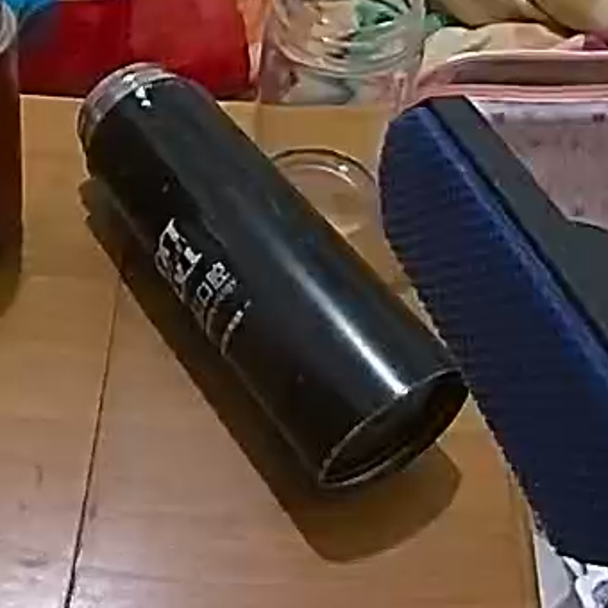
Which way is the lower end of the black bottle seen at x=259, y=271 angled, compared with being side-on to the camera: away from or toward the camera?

toward

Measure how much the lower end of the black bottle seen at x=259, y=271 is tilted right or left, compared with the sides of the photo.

right by 37 degrees

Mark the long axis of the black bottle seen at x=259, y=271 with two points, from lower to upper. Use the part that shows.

x=406, y=463 and x=109, y=75

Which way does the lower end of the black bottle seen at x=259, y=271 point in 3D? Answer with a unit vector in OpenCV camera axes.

x=0.54, y=0.69, z=-0.49

